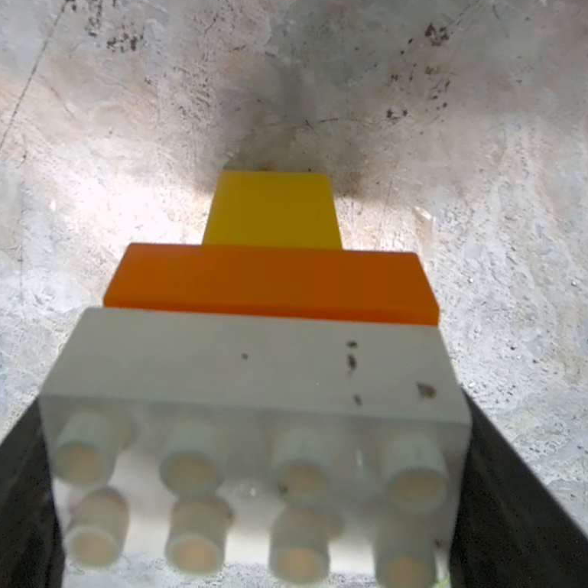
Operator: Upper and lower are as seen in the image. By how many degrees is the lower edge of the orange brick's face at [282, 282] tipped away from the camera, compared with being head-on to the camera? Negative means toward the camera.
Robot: -53
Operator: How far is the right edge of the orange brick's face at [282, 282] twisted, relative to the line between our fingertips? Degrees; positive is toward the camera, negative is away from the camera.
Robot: 0
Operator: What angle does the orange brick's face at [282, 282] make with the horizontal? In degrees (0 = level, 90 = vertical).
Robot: 88°
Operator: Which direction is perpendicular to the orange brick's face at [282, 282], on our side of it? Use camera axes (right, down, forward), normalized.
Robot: x=0.04, y=-0.79, z=-0.62
